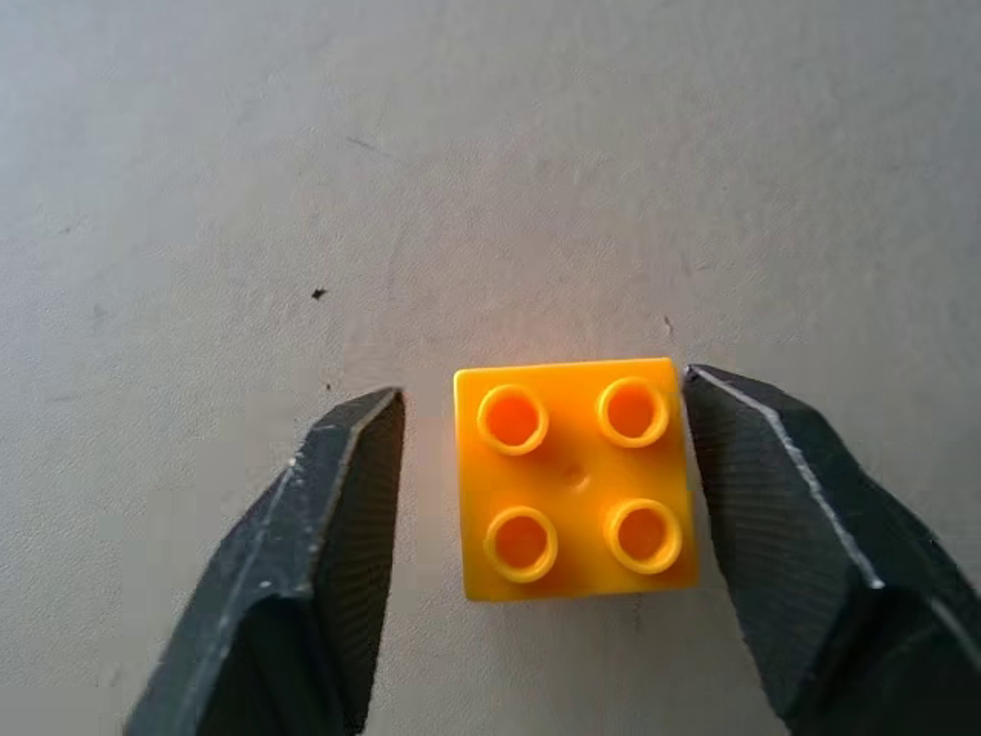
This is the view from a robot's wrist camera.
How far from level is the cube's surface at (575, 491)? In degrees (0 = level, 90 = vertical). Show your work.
Normal (right, down, forward): x=-0.01, y=-0.18, z=-0.98
Up: x=-0.10, y=-0.22, z=-0.97
Result: 6°
